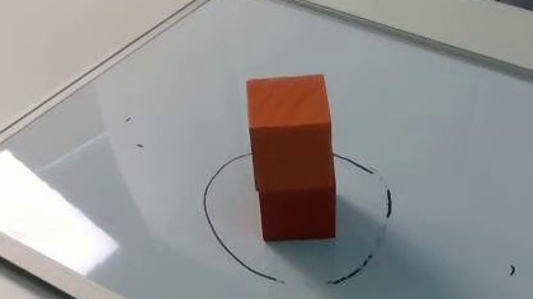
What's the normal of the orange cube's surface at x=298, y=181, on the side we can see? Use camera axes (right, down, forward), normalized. (0.02, 0.65, -0.76)
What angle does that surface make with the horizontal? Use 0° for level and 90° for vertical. 88°
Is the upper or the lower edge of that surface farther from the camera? lower
